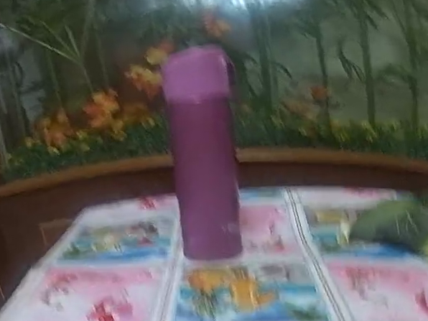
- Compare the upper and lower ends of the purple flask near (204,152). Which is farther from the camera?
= Lower.
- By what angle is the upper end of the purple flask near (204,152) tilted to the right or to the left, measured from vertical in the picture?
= Left by 6°.
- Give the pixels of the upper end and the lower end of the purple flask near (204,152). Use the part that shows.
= (191,47) and (215,259)
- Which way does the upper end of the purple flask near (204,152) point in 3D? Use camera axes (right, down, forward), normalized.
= [-0.07, -0.98, -0.19]
